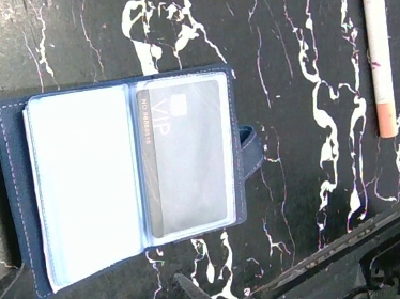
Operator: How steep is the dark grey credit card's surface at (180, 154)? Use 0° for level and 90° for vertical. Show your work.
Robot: Normal (right, down, forward): x=0.56, y=0.07, z=-0.83
Up: x=0.66, y=0.06, z=-0.75
Result: 7°.
